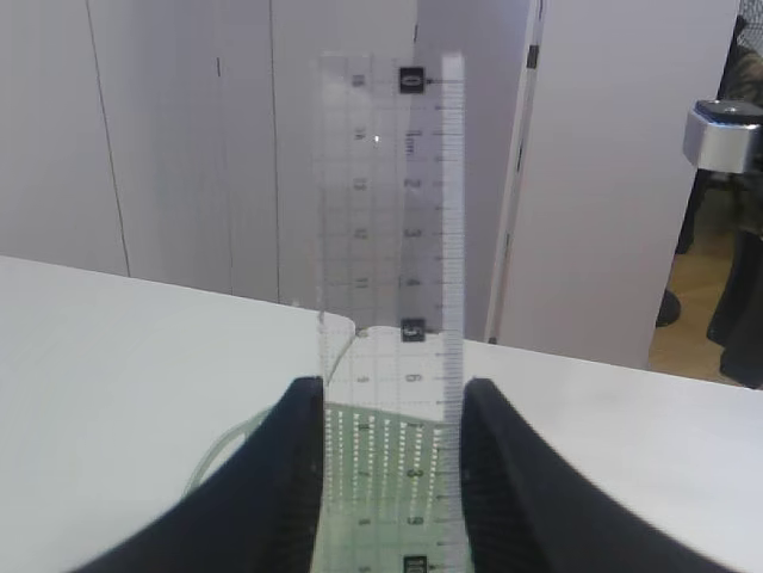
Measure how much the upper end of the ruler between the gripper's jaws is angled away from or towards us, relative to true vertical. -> away by 16 degrees
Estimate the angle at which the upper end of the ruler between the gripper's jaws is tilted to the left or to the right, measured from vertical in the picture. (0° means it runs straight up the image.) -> 0 degrees
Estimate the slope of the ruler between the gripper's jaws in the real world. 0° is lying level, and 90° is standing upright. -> 74 degrees
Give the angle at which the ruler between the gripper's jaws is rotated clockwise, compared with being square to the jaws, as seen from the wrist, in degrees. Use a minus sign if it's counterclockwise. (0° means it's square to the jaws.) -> -1
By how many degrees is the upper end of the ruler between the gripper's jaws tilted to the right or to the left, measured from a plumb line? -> left by 3 degrees
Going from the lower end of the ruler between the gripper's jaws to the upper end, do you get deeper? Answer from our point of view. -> no
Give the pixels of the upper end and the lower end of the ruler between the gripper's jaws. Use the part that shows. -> column 392, row 54 and column 396, row 572
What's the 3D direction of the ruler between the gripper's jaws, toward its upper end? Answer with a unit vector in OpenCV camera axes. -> (-0.01, -0.99, -0.15)
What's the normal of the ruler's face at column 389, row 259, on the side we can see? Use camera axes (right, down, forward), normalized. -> (0.04, 0.15, -0.99)
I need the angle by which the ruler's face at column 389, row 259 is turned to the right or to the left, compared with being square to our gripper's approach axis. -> right by 3 degrees
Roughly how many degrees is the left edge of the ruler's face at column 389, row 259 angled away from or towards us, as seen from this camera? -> towards by 3 degrees
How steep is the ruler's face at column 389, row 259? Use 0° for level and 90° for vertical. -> 74 degrees
